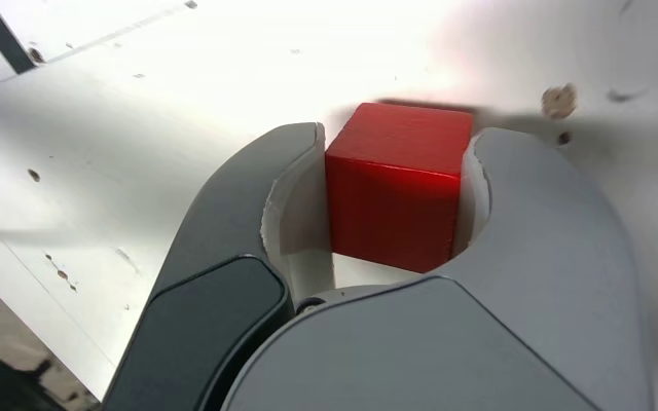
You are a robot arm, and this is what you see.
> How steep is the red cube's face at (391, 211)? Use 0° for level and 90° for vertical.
3 degrees
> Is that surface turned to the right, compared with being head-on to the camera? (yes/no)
no
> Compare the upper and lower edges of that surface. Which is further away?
the lower edge
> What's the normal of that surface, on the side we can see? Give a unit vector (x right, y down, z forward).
(-0.33, 0.55, -0.76)
